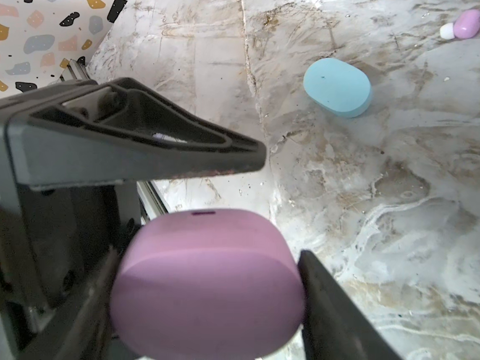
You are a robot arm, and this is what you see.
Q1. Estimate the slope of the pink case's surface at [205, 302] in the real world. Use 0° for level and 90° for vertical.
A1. 43 deg

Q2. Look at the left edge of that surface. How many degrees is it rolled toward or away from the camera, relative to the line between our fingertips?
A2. away by 2 deg

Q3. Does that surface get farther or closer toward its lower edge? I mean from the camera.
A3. farther

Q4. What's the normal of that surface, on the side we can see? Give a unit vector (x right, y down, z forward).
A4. x=0.09, y=0.34, z=-0.94

